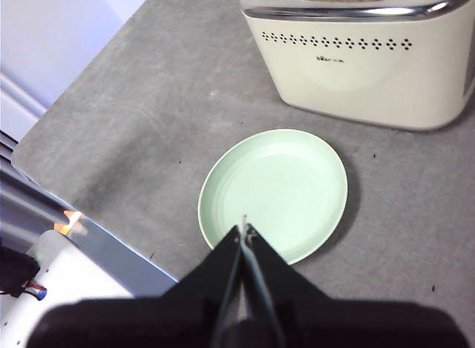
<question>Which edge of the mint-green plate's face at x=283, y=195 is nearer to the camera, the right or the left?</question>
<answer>Right</answer>
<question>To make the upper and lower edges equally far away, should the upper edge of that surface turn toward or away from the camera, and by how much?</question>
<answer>Turn it toward the camera by 27 degrees</answer>
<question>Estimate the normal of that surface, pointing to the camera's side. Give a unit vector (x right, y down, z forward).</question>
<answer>(-0.40, -0.49, -0.78)</answer>
